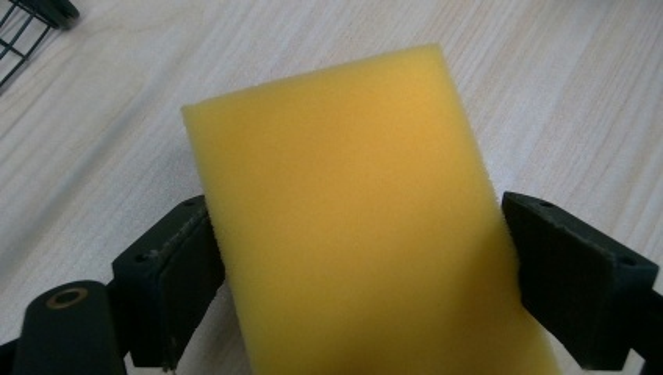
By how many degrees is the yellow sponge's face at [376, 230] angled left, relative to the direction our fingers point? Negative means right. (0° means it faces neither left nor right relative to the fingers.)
-6

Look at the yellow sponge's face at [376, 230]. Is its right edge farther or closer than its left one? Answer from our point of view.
farther

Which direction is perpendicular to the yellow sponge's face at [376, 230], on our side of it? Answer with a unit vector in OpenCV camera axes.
(0.10, -0.10, -0.99)

